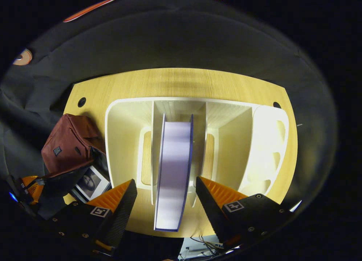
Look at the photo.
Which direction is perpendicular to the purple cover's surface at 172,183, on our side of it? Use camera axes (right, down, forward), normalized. (0.02, -0.19, -0.98)
